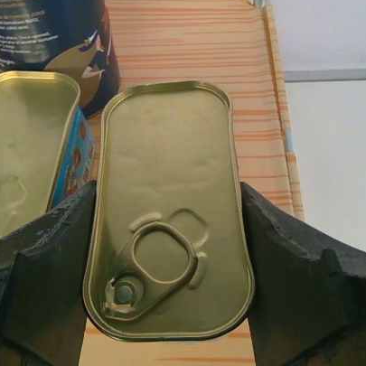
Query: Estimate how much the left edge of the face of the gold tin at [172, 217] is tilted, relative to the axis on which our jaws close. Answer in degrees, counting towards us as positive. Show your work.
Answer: Normal (right, down, forward): [-0.08, -0.45, -0.89]
Line between the fingertips: [1.00, 0.00, 0.04]
Result: -7
